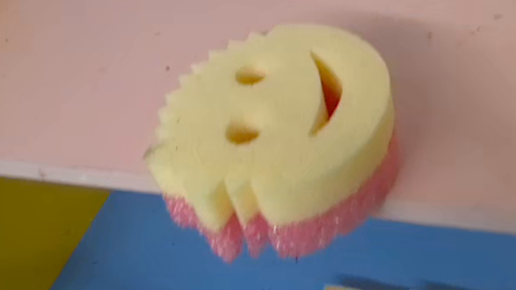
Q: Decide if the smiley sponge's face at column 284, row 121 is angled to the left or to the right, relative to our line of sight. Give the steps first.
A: Normal (right, down, forward): (-0.23, -0.70, -0.68)
Result: left
